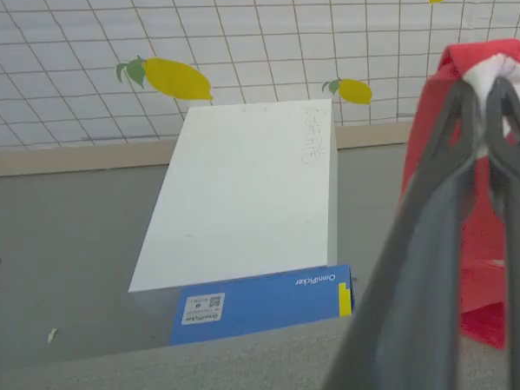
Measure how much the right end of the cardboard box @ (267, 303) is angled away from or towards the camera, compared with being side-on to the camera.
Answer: 14 degrees towards the camera.
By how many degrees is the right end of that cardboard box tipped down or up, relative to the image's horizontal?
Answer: 11 degrees up.
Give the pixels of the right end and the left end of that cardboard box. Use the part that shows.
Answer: (351, 287) and (171, 320)
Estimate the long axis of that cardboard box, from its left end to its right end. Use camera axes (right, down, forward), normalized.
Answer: (0.97, -0.10, -0.24)
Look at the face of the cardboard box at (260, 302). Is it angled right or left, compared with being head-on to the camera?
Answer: Left.
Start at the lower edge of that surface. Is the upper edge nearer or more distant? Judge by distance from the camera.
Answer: More distant.
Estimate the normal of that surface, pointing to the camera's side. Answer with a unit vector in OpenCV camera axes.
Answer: (-0.25, -0.60, -0.76)
